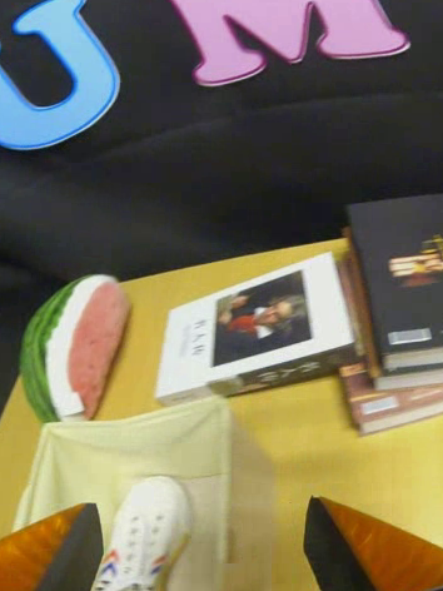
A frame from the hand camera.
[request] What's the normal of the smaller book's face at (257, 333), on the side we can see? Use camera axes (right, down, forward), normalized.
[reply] (-0.51, -0.64, -0.57)
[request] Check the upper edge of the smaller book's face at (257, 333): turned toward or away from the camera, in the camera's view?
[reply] Away from the camera
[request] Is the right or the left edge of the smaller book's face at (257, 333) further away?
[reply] The left edge
